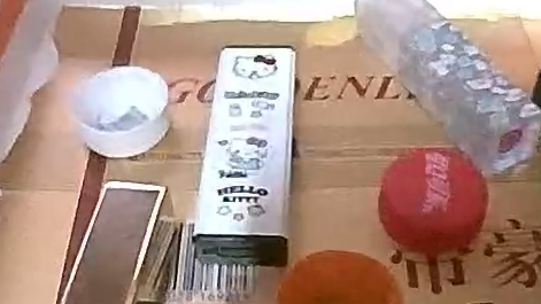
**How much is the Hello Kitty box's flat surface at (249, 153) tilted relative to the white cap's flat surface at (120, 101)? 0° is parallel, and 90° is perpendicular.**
5 deg.

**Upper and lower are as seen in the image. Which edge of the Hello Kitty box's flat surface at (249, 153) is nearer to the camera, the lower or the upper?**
Lower.

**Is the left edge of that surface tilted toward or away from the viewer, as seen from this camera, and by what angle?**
5 deg away.

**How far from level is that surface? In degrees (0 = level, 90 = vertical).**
1 deg.

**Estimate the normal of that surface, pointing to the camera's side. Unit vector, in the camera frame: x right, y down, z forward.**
(-0.05, -0.68, -0.74)

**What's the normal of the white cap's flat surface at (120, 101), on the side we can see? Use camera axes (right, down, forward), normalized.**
(-0.03, -0.60, -0.80)

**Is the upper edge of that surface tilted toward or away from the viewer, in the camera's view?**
Away.

